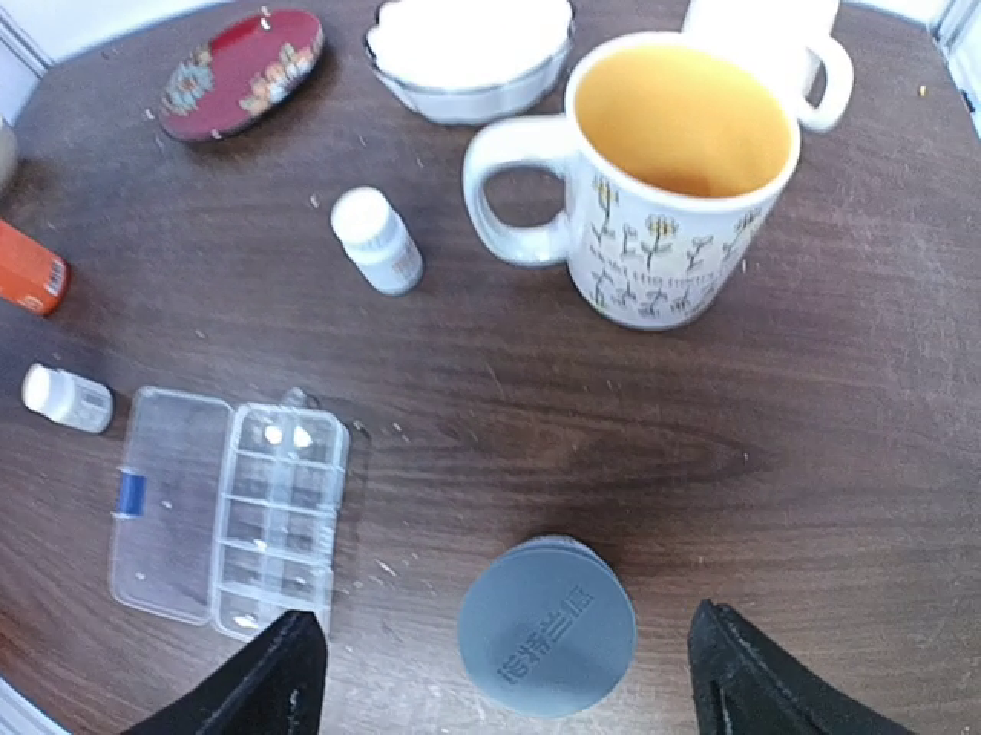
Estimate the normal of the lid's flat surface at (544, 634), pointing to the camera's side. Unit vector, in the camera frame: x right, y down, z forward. [-0.17, -0.31, -0.94]
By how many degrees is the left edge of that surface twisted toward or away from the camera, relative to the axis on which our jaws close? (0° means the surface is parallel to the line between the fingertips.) 8 degrees away from the camera
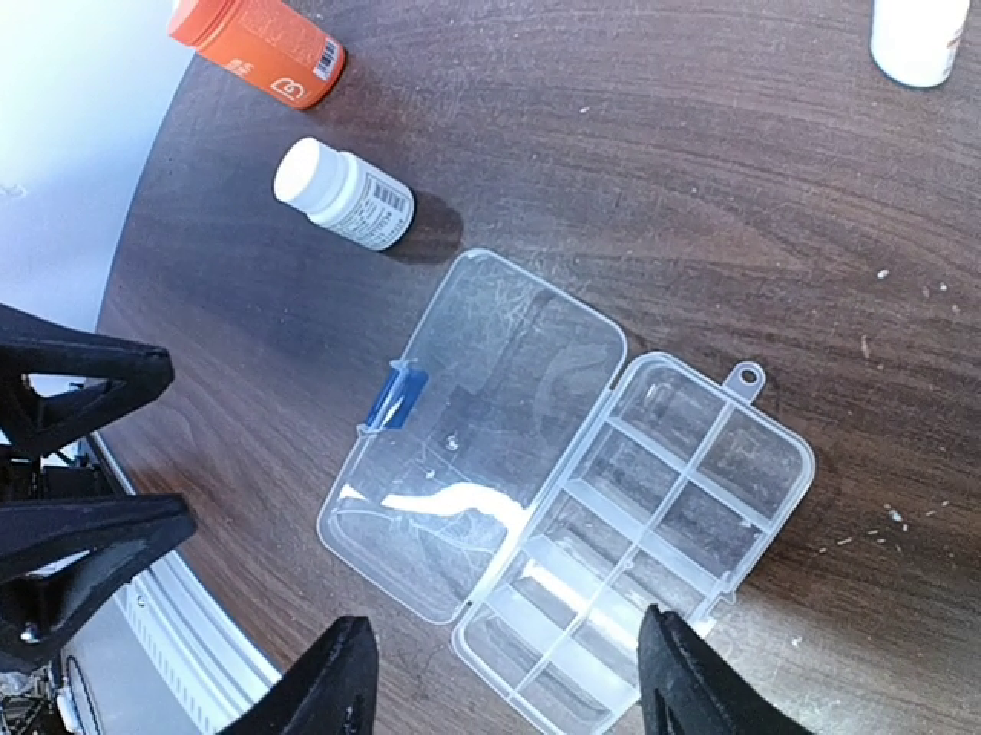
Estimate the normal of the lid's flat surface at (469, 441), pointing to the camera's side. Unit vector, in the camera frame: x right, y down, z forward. [-0.51, -0.13, -0.85]
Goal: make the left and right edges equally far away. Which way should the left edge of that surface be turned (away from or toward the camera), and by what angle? turn it 33 degrees toward the camera
